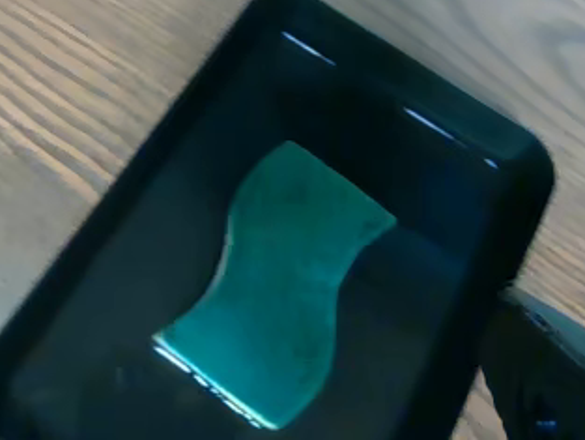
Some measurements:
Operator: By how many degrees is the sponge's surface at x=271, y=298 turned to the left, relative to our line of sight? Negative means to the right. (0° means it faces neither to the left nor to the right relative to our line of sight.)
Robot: -11
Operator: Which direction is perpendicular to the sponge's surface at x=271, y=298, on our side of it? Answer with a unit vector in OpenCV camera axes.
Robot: x=0.21, y=-0.18, z=-0.96
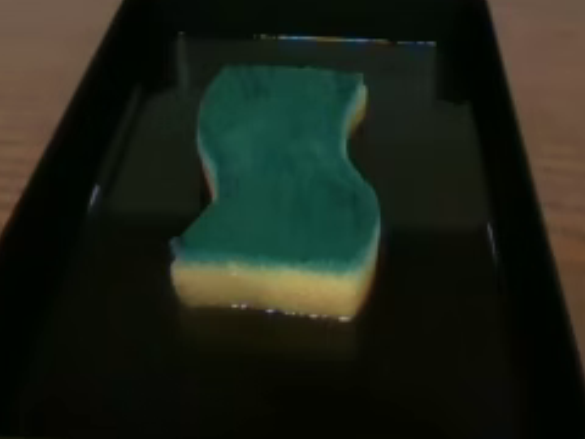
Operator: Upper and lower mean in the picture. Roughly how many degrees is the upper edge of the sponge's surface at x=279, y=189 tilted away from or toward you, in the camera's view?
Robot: away from me by 45 degrees
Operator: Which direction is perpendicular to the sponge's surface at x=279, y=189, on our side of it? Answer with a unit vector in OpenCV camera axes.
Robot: x=0.01, y=-0.68, z=-0.73
